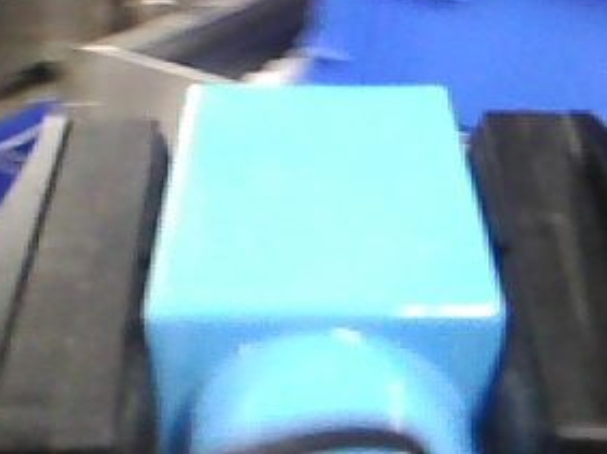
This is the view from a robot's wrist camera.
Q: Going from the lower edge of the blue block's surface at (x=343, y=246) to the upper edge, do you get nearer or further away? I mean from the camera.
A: further away
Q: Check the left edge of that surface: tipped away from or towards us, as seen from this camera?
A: towards us
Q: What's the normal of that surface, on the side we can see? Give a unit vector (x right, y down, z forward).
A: [0.09, -0.75, -0.65]
